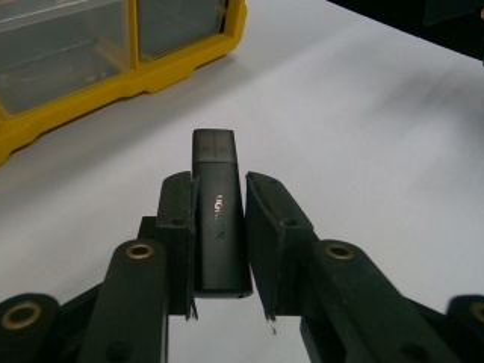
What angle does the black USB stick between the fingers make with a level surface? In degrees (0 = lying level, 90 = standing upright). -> 8 degrees
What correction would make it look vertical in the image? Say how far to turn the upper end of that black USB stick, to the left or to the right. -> Turn it 3 degrees to the right
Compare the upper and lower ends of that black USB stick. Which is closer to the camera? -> The lower end
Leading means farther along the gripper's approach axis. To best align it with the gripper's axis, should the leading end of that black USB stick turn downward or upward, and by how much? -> Turn it 41 degrees downward
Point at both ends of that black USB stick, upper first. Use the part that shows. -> (215, 128) and (225, 297)
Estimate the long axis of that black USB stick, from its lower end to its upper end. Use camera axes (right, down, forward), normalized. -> x=-0.09, y=-0.85, z=0.52
